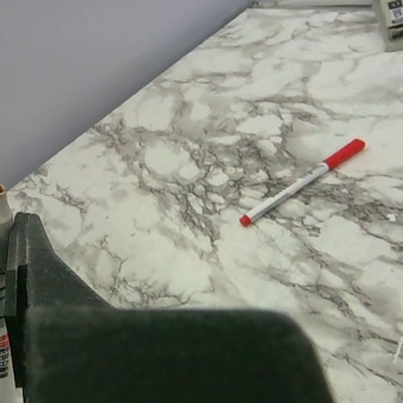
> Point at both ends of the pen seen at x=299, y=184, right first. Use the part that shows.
x=363, y=141 and x=241, y=223
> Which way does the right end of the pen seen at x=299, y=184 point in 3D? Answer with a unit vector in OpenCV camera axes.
x=0.79, y=-0.57, z=0.24
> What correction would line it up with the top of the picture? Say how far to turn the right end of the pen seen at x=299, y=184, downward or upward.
turn it downward by 34°
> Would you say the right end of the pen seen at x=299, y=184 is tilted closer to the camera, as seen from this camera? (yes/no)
no
